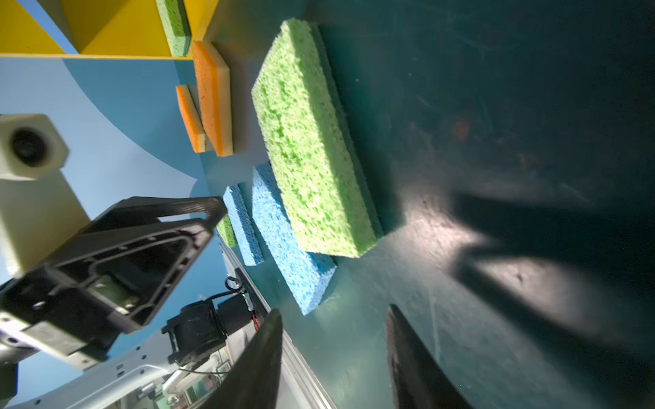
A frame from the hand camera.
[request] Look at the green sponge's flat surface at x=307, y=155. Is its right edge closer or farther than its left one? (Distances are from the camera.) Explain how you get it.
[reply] Normal (right, down, forward): [-0.78, 0.31, -0.54]
Result: Closer
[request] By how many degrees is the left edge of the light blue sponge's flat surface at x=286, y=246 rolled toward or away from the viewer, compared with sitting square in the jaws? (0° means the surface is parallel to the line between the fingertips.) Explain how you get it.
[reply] Normal (right, down, forward): [-0.79, 0.28, -0.54]
Line between the fingertips: [1.00, 0.00, 0.00]
Result: Away by 53°
